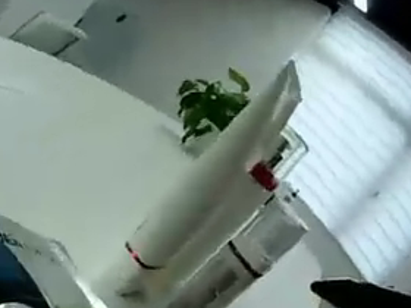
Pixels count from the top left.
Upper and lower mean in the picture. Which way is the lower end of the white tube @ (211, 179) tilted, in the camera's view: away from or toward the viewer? away
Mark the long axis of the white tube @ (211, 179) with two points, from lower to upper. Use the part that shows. (115, 287) and (301, 70)
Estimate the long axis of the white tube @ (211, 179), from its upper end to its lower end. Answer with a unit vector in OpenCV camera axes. (-0.63, 0.77, 0.11)
